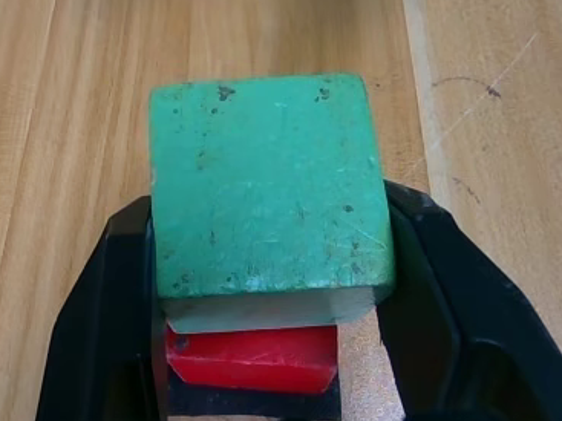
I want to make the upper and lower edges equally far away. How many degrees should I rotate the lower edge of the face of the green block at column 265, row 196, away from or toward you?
turn it away from me by 22 deg
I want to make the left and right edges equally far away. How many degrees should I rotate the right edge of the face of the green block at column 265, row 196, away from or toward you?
turn it toward me by 4 deg
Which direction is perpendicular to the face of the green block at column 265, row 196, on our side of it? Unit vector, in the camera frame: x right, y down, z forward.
[0.08, -0.35, -0.93]
